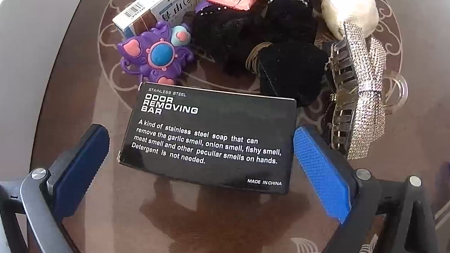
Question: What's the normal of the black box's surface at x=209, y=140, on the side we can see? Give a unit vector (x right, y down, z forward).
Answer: x=-0.04, y=-0.24, z=-0.97

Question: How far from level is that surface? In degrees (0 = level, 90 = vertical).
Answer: 3 degrees

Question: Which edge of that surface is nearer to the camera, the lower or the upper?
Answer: The lower edge

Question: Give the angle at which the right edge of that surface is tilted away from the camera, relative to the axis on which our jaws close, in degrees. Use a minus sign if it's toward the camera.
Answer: -9

